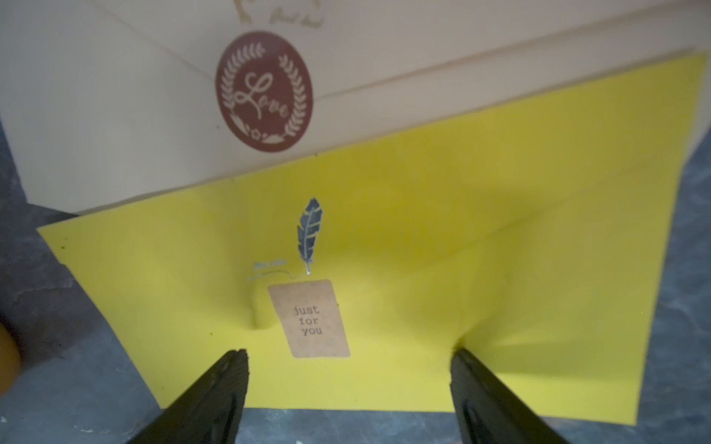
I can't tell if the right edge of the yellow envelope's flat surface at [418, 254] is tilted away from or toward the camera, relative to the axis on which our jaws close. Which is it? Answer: toward
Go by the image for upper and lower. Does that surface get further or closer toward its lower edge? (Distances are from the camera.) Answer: further
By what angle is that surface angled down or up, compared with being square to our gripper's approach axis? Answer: up by 5°
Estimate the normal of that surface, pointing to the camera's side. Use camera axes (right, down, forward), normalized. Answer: (-0.16, 0.36, -0.92)
